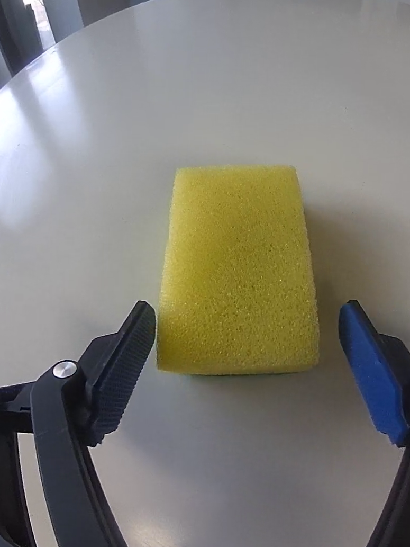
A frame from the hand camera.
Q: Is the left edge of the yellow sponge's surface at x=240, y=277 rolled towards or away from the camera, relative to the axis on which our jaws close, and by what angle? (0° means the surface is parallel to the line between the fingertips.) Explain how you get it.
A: Normal (right, down, forward): x=-0.10, y=-0.40, z=-0.91
Line between the fingertips: x=0.99, y=0.01, z=-0.11
Result: 0°
